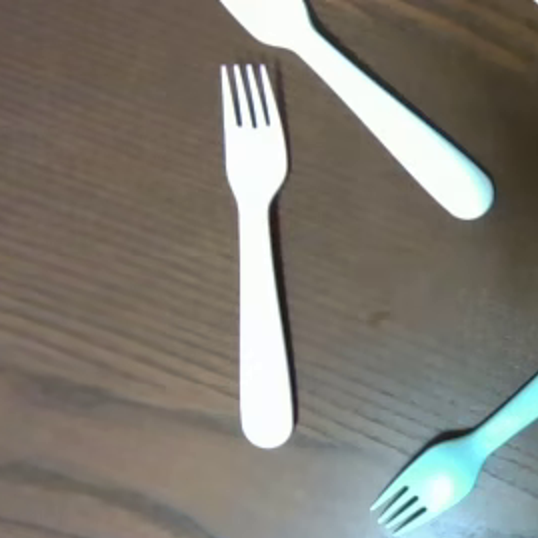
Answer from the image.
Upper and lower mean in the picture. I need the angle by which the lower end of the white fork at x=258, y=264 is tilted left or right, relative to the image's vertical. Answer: 3° right
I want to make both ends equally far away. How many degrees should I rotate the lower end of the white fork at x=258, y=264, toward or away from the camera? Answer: Turn it 7° away from the camera
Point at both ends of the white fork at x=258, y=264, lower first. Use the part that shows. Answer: x=270, y=447 and x=247, y=65
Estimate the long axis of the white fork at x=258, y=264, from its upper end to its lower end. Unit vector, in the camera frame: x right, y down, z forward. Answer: [0.03, 0.99, -0.10]
